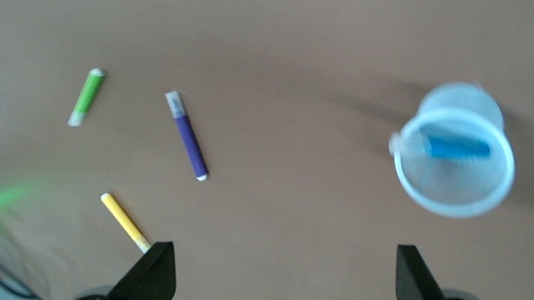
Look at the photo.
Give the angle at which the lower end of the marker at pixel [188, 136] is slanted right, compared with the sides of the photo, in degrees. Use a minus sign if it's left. 21
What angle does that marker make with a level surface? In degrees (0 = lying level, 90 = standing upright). 0 degrees
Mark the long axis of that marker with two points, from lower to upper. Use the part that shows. [205, 180] and [170, 91]
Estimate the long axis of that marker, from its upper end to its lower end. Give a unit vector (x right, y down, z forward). [0.33, 0.92, 0.23]
